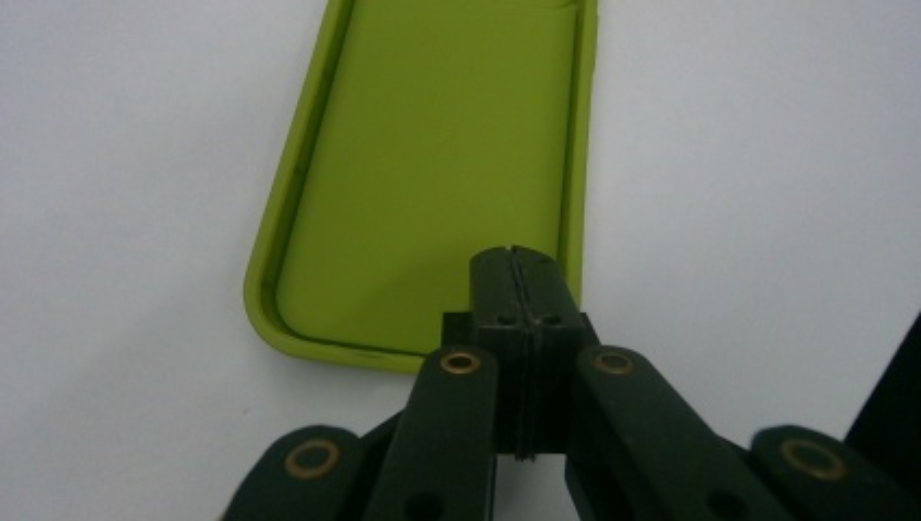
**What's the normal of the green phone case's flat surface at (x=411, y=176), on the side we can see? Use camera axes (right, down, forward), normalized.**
[0.04, -0.28, -0.96]

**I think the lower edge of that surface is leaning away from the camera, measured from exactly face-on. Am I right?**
nope

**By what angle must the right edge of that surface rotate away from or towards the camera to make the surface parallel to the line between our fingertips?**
turn it towards the camera by 2 degrees

